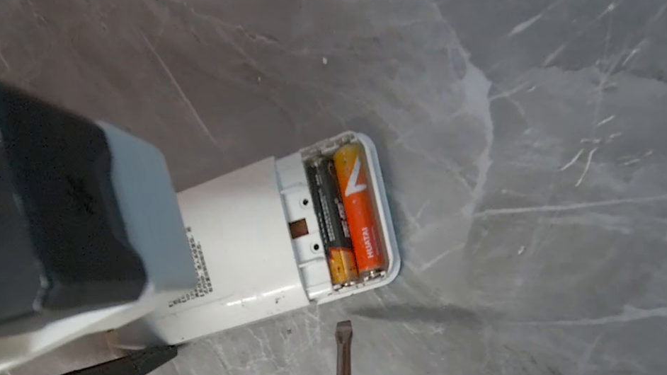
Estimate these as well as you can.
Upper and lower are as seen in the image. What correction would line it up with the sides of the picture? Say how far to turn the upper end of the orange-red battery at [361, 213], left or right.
Turn it right by 12 deg.
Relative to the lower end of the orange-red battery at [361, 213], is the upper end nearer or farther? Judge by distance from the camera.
Farther.
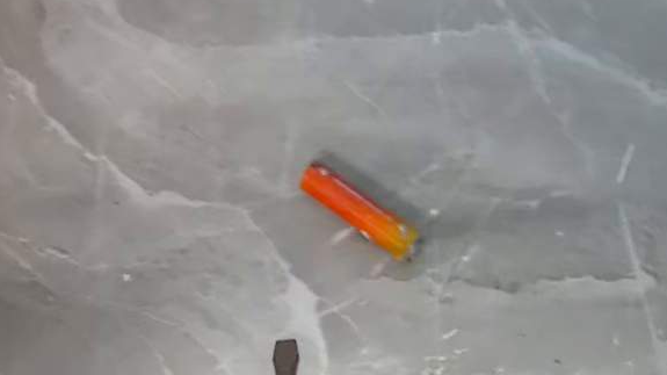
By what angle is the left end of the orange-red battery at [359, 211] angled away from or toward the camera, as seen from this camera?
Away by 18 deg.
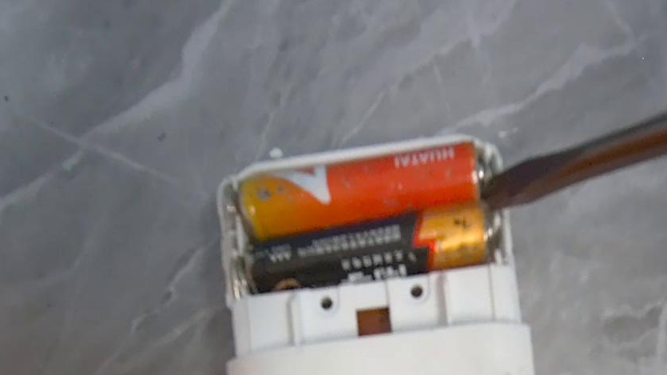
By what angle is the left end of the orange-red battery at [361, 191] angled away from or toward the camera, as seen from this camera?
Away by 6 deg.
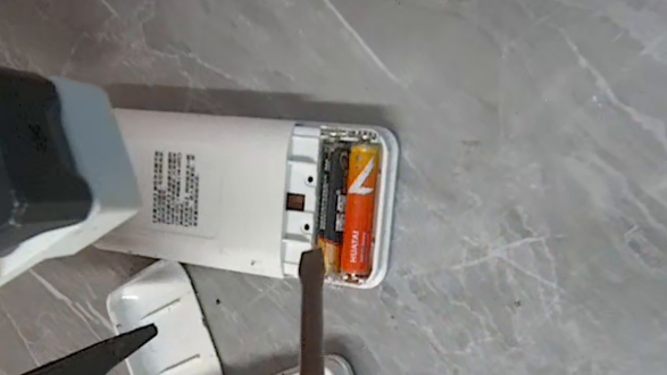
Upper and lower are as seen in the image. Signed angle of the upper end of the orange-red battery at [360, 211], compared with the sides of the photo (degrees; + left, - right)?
-4
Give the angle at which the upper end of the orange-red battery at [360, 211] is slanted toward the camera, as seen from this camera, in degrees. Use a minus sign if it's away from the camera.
2
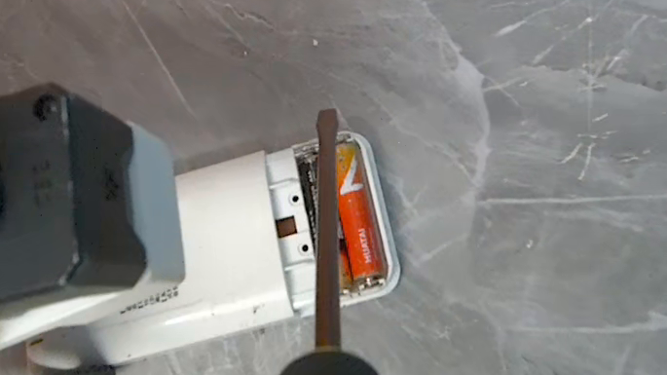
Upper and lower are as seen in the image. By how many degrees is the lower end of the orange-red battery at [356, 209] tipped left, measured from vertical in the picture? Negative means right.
-9
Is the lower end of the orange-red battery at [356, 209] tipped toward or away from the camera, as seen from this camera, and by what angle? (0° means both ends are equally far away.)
Toward by 17 deg.
